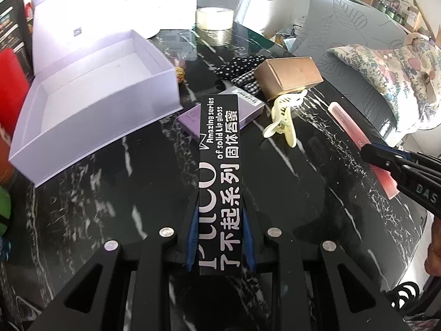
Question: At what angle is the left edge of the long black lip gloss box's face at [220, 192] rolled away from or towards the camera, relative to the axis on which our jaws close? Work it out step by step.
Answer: Normal (right, down, forward): x=-0.01, y=-0.20, z=-0.98
Line between the fingertips: x=1.00, y=0.00, z=0.02
Result: 2° away from the camera

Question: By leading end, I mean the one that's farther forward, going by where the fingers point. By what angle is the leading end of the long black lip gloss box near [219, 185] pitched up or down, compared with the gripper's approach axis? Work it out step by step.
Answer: Ends: upper [217, 94]; lower [221, 275]
Axis, lower to upper (right, down, forward): x=-0.02, y=-0.98, z=0.20
Fingers: x=-0.02, y=-0.35, z=0.94
Result: 58° up

